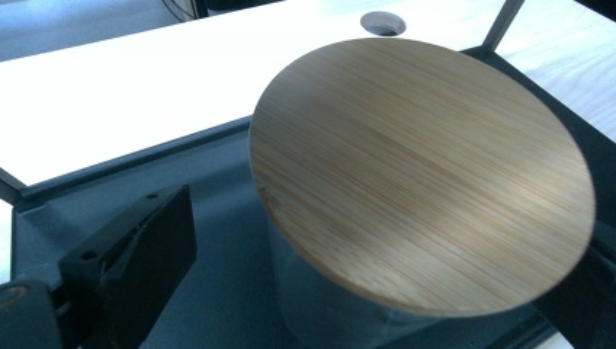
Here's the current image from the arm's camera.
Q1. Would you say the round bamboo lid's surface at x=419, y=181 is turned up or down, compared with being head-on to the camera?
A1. Up

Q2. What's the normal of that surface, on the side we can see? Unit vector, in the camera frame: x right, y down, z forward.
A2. (0.05, -0.55, -0.83)

